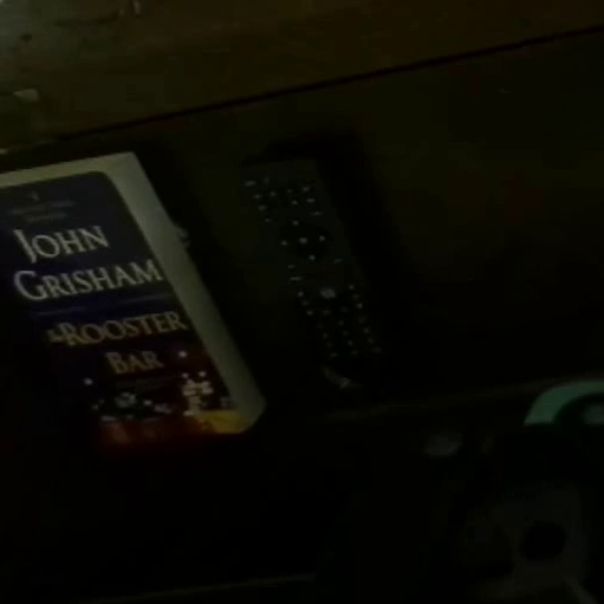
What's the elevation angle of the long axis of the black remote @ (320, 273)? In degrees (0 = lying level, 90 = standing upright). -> 1°
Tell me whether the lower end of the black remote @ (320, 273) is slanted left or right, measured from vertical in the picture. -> right
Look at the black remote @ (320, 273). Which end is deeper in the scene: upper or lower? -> lower
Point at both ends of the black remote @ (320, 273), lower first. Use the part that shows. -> (365, 384) and (274, 158)
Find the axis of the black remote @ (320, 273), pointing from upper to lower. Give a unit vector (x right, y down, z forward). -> [0.34, 0.86, 0.39]
